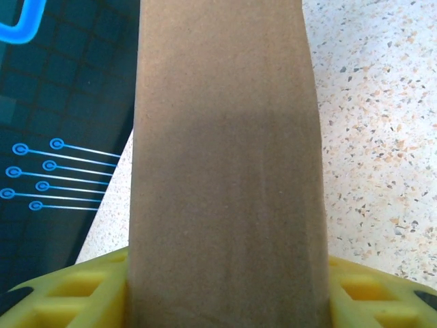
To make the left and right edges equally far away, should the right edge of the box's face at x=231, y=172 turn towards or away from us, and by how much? Turn it 1° away from us
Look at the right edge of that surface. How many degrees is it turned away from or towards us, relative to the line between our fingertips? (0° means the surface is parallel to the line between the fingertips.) 2° towards
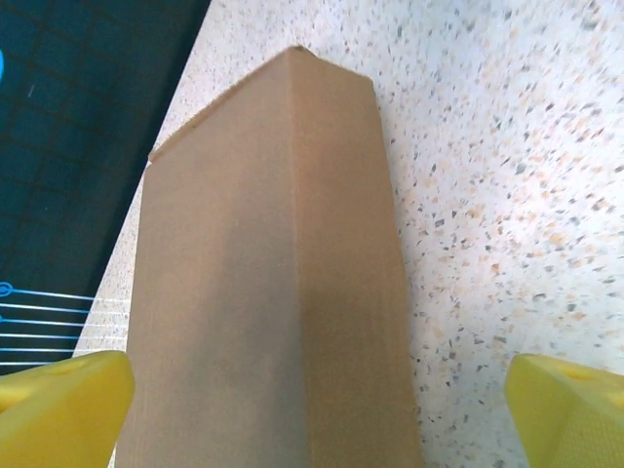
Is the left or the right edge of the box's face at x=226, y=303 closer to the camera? Right
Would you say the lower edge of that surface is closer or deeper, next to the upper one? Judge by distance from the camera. Closer
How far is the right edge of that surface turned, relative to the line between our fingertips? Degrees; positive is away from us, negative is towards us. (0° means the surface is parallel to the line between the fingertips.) -41
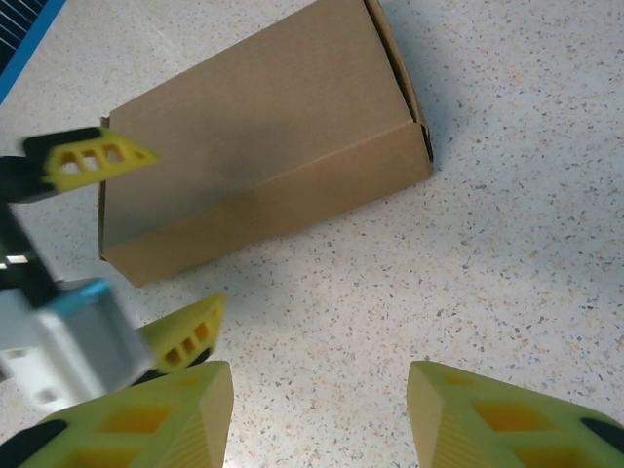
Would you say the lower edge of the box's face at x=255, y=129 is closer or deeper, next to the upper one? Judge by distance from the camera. Closer
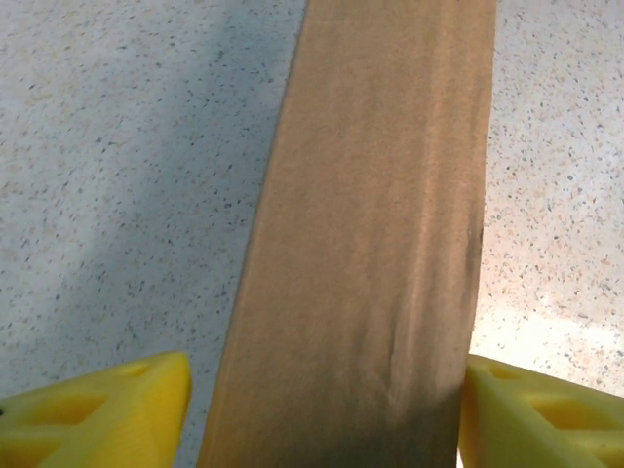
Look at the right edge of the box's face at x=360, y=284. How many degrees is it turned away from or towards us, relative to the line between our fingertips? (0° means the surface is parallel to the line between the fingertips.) 1° away
